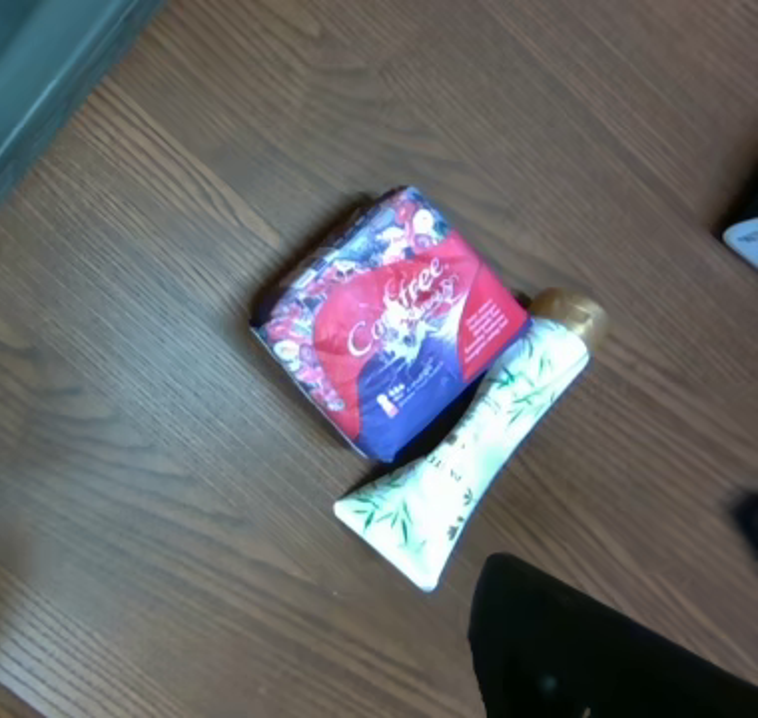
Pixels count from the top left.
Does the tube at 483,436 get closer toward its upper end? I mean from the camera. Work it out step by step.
Ends: upper 592,300; lower 384,559
Axis, lower to upper (right, down, forward): (0.59, -0.76, 0.28)
Result: No

